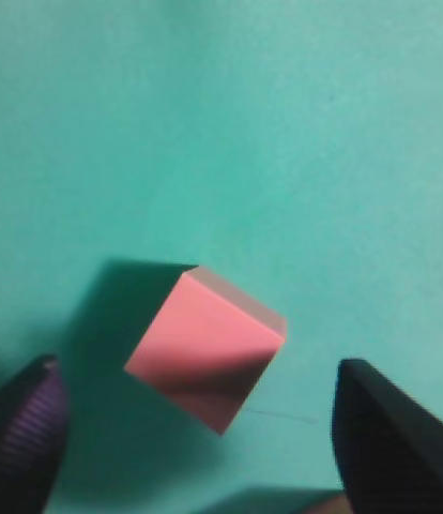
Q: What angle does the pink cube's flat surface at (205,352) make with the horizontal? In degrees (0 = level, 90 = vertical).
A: 8°.
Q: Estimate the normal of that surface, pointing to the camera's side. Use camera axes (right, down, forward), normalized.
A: x=-0.04, y=-0.04, z=-1.00
